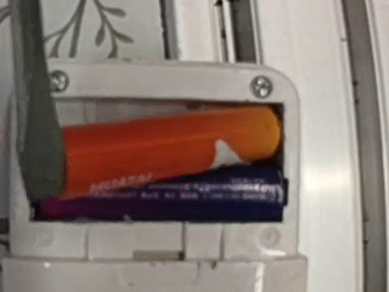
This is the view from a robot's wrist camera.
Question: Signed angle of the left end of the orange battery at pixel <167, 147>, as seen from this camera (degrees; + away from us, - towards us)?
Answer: -9

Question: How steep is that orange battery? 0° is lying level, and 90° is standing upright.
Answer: 0 deg

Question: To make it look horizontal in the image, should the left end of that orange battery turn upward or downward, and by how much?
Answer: turn it 9 deg upward

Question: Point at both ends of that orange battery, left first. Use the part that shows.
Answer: <54, 166> and <280, 129>

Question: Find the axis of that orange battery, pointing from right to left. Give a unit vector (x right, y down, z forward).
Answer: (-0.97, 0.16, -0.20)

